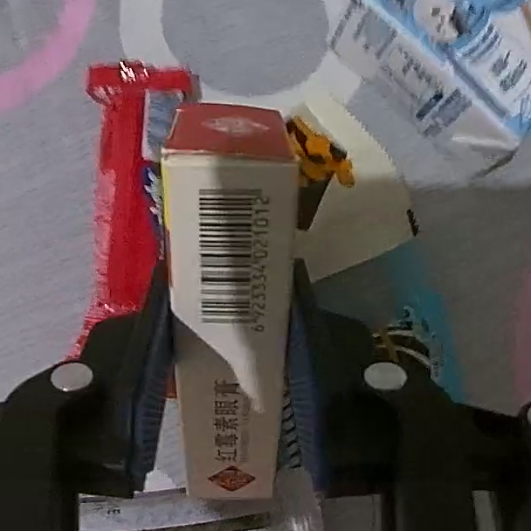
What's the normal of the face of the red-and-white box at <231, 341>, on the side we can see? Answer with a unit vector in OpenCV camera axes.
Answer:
(0.05, 0.53, -0.85)
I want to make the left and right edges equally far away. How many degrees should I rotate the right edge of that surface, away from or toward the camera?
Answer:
0°
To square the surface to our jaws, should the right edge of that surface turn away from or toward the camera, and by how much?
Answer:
turn it away from the camera by 1°
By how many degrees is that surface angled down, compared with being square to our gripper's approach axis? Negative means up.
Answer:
3
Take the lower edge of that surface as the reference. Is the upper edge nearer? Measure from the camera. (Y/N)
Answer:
Y
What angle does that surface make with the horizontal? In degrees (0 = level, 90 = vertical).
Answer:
40°
